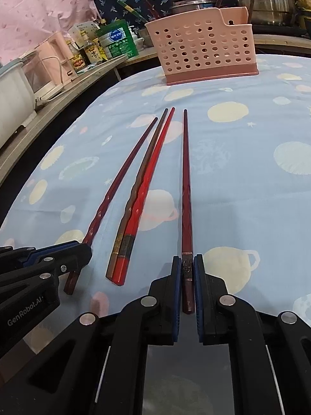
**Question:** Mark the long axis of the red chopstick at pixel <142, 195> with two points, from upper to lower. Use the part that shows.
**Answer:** <174, 107> and <117, 285>

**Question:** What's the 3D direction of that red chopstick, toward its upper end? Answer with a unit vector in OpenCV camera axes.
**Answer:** x=0.21, y=-0.82, z=0.53

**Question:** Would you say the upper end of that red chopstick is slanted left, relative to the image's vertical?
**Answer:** No

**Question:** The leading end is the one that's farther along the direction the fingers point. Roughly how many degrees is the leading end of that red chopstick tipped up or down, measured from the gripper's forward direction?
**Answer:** Up by 43 degrees

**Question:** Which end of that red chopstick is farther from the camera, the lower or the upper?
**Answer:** Upper

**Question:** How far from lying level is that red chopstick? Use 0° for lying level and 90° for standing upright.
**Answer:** 0 degrees

